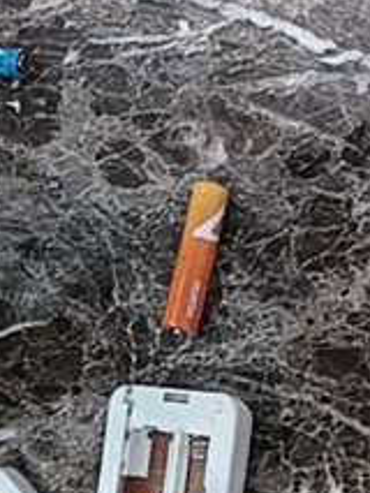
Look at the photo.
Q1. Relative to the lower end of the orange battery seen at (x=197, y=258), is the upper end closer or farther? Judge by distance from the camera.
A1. farther

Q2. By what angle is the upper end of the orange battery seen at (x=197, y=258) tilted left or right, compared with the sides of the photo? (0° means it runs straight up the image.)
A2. right by 13 deg

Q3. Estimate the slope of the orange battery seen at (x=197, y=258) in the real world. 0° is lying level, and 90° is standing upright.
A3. 1 deg

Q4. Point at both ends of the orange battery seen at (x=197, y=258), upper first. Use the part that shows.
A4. (x=213, y=183) and (x=180, y=333)

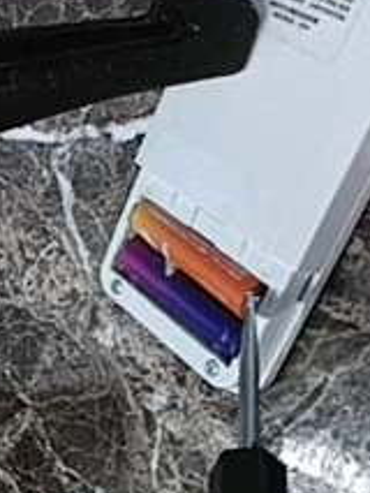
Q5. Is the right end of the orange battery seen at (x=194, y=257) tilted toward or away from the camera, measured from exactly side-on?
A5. toward

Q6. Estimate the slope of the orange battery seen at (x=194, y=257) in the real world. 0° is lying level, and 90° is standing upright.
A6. 0 deg

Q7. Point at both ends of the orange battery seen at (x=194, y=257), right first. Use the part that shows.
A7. (x=253, y=303) and (x=134, y=211)

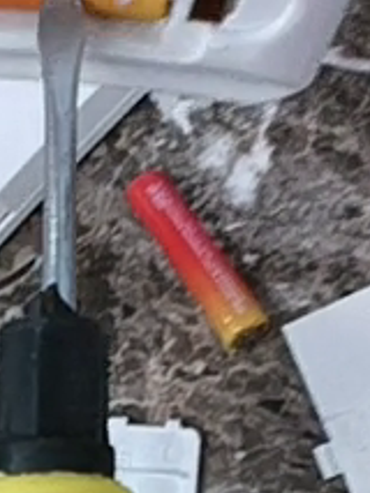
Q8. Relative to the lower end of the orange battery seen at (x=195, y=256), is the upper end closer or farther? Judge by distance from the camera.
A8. farther

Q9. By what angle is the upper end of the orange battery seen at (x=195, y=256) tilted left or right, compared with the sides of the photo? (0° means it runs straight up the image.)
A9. left by 35 deg

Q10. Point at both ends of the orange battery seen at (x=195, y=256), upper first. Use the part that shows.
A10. (x=138, y=178) and (x=250, y=337)

